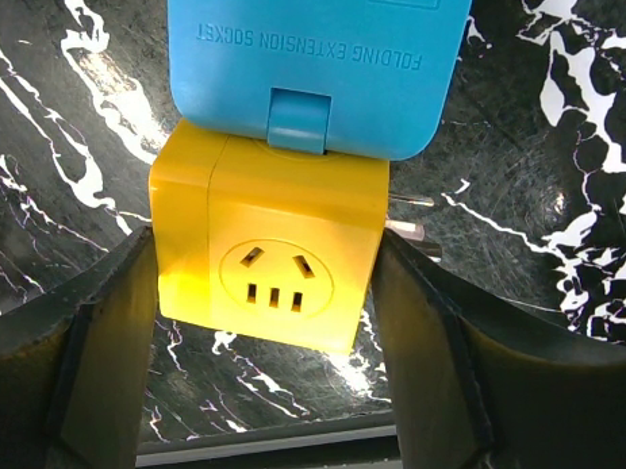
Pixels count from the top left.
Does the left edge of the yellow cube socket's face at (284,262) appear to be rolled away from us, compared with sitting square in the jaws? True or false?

true

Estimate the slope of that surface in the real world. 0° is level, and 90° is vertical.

3°

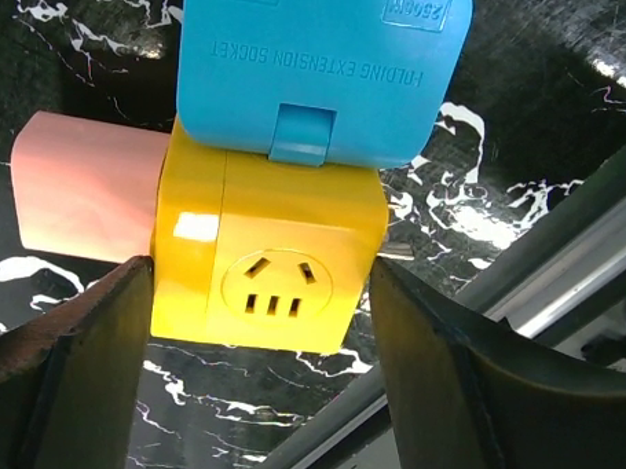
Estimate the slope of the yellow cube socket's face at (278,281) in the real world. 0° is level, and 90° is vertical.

4°

